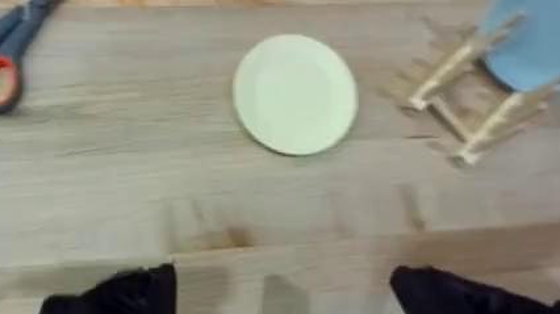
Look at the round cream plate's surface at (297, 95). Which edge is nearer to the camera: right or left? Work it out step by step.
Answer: Normal (right, down, forward): (0.30, -0.29, -0.91)
Result: Left.
